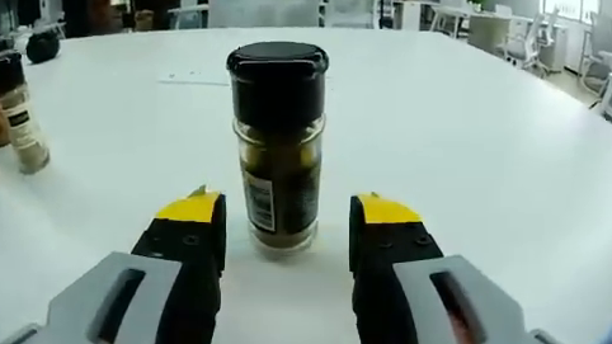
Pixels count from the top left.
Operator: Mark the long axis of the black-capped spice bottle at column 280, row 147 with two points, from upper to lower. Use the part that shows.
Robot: column 274, row 41 and column 286, row 251
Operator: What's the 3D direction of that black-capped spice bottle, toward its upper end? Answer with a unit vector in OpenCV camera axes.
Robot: [0.00, -0.77, -0.63]
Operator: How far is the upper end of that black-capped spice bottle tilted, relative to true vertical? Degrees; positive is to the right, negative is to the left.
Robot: -2
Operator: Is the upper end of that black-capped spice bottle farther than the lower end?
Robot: No
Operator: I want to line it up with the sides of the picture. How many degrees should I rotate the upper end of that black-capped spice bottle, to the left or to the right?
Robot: Turn it 3 deg right
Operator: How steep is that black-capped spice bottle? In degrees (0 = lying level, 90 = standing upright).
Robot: 88 deg
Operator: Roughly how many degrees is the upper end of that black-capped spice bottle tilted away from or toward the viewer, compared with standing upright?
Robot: 0 deg
